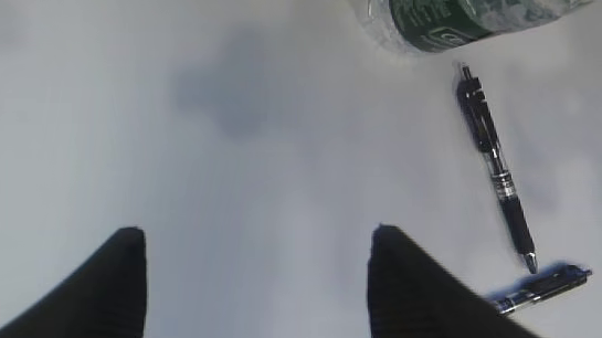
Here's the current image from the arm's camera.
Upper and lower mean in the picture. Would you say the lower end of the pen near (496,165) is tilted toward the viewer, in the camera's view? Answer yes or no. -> no
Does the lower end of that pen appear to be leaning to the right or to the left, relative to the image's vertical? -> right
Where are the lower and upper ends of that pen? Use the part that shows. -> (535,273) and (460,65)
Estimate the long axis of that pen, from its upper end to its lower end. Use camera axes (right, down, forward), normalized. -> [0.35, 0.92, 0.18]
